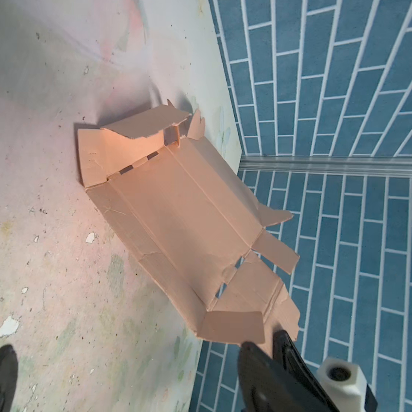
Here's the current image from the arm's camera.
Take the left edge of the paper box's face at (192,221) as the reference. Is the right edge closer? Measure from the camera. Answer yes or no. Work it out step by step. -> Normal (right, down, forward): x=0.62, y=-0.47, z=-0.62
Result: No
